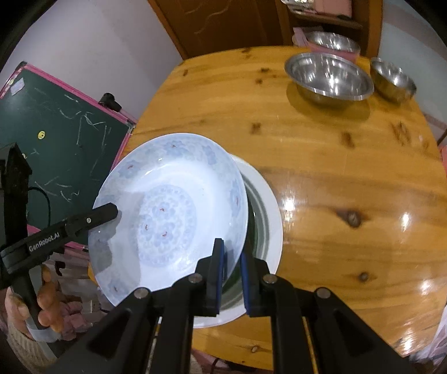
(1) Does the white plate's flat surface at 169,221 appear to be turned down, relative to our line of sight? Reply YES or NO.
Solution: NO
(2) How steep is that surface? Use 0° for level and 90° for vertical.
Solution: 2 degrees.
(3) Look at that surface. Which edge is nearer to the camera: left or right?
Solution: The right edge.
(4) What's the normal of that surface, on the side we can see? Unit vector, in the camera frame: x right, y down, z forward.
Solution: [-0.29, -0.37, -0.88]
